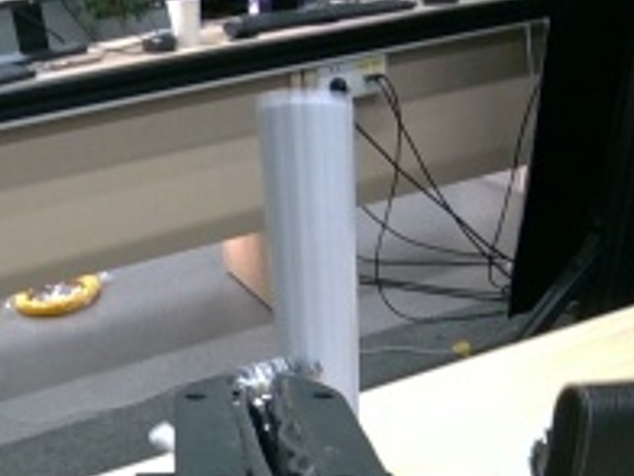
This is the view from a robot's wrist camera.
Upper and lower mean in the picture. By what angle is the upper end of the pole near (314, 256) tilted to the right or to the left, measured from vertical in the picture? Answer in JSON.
{"direction": "left", "degrees": 4}
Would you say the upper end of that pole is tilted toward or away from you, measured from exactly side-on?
toward
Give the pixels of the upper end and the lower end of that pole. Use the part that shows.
(302, 90) and (325, 411)
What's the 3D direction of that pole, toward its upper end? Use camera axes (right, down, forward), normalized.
(-0.08, -0.96, -0.27)
